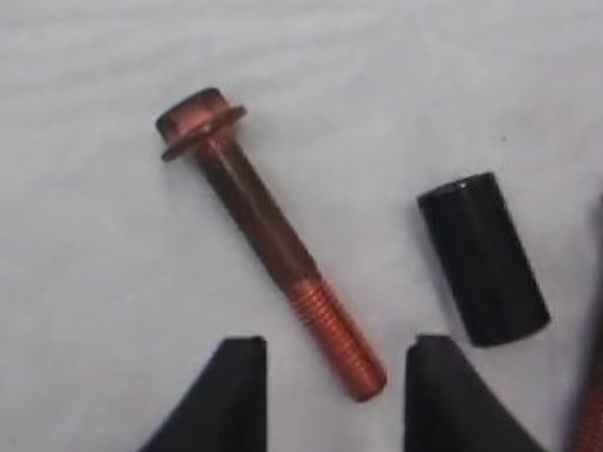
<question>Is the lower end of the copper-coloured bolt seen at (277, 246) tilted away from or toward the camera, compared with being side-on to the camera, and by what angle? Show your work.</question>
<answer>Ends: lower (377, 394); upper (180, 102)
Axis, upper to lower (right, down, forward): x=0.56, y=0.82, z=0.10
Result: Away from the camera by 6 degrees</answer>
